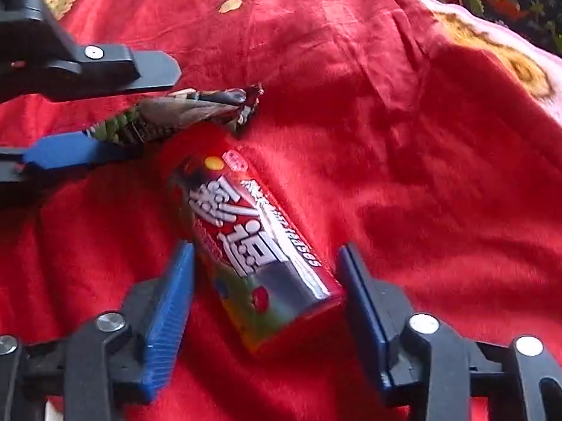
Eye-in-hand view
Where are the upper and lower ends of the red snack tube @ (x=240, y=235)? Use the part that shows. (x=186, y=128) and (x=297, y=339)
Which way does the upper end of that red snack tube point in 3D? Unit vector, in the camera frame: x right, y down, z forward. [-0.46, -0.71, 0.53]
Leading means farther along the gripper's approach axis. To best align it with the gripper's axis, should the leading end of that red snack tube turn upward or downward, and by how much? turn it downward by 30 degrees
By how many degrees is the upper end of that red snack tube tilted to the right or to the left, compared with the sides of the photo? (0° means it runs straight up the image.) to the left by 28 degrees
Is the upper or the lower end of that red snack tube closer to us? the lower end
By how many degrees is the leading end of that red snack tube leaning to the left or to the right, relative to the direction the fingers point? to the left by 29 degrees
